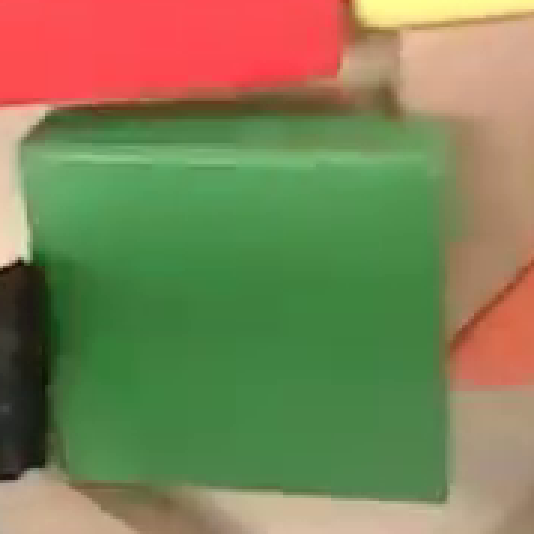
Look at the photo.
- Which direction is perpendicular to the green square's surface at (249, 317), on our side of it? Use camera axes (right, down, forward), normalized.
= x=-0.08, y=0.50, z=-0.86
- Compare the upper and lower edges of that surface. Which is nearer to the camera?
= upper
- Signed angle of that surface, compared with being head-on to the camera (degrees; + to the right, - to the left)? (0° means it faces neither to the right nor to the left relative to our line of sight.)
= -6
